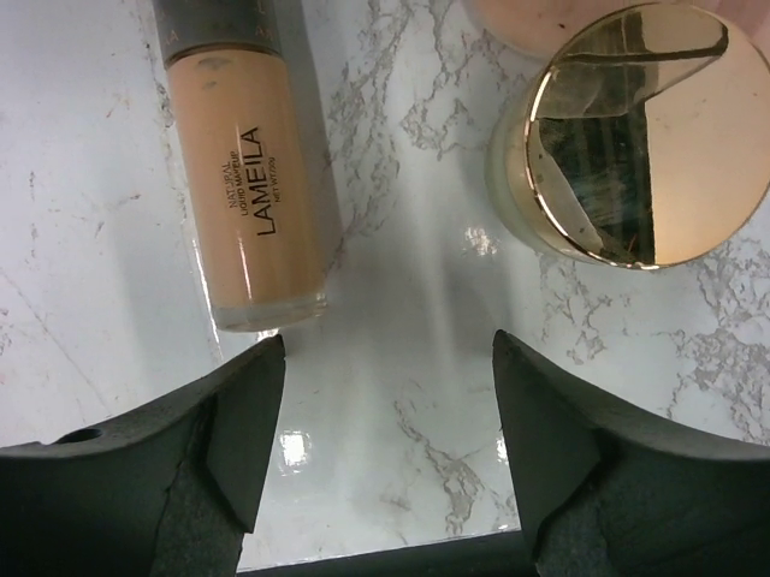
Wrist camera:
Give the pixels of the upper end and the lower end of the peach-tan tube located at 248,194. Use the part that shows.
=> 224,43 and 271,328
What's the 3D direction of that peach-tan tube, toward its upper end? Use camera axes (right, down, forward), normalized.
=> (-0.13, -0.98, -0.13)
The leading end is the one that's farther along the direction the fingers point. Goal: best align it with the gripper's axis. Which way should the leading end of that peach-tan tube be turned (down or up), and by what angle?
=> turn it 48° down
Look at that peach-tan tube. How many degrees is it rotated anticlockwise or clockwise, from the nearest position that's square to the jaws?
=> 9° anticlockwise
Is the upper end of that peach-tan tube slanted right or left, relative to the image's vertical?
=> left
